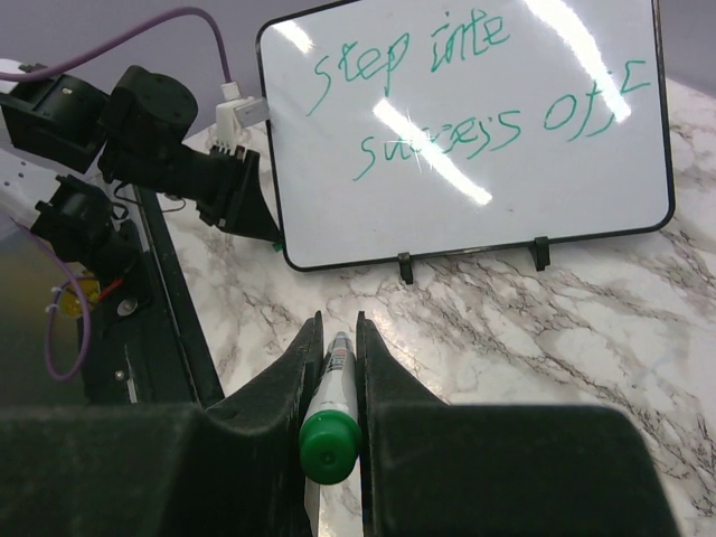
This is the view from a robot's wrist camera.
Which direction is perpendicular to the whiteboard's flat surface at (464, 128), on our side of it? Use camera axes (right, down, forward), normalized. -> (-0.26, 0.09, -0.96)
